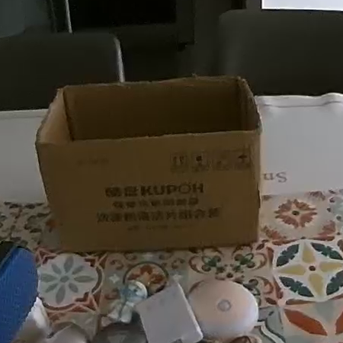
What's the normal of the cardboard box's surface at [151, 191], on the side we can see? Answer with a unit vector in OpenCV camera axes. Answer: [0.01, 0.57, -0.82]
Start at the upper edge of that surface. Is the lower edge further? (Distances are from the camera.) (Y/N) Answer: Y
